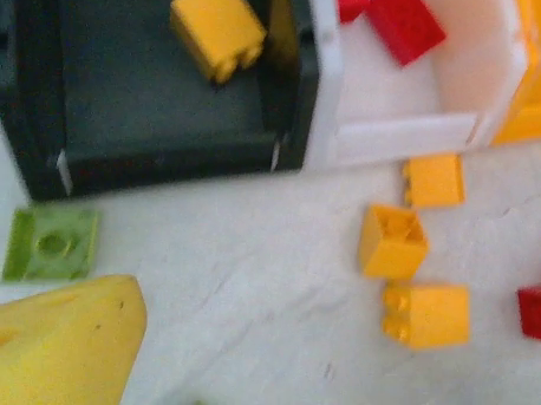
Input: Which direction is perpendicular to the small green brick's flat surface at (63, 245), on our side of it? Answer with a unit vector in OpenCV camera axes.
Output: (0.20, 0.09, -0.98)
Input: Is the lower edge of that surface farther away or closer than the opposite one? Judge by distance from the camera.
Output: farther away
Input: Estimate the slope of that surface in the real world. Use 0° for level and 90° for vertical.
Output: 6 degrees
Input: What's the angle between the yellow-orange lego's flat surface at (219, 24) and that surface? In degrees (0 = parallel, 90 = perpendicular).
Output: 6 degrees
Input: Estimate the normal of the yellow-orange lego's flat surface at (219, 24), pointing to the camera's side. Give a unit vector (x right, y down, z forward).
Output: (0.20, -0.01, -0.98)
